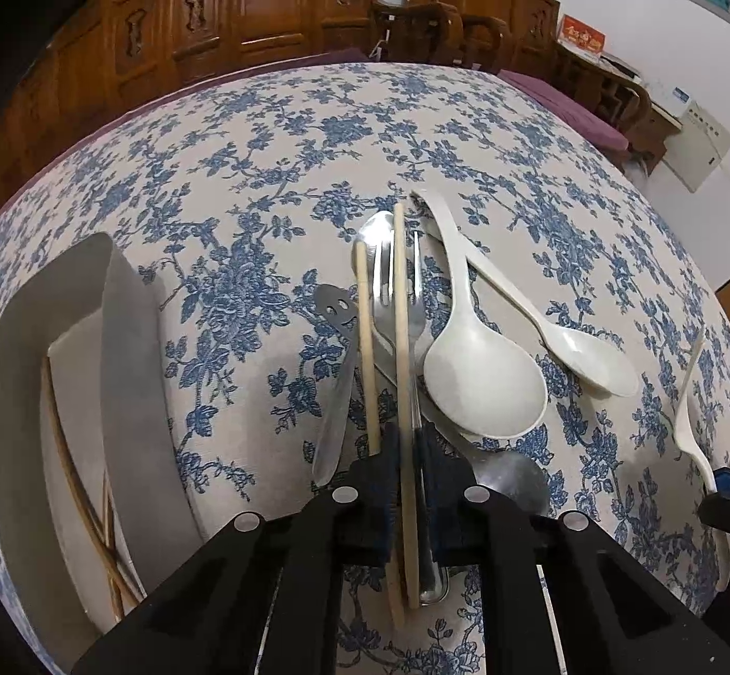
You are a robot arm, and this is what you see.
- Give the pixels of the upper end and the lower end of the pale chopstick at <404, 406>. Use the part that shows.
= <397, 202> and <414, 608>
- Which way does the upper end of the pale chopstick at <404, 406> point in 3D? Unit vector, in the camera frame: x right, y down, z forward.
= x=0.01, y=-0.92, z=0.40
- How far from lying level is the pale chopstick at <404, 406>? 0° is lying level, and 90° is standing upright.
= 3 degrees
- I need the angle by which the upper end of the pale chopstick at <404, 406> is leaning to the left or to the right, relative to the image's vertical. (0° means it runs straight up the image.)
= 2 degrees left
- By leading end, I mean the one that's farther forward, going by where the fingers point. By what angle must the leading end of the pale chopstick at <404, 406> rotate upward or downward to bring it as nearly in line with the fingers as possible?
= turn it 54 degrees down
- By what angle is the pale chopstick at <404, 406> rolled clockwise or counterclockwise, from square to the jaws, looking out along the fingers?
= 3 degrees CCW
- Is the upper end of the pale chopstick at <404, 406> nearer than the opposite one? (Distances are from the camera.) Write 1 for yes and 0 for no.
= 0
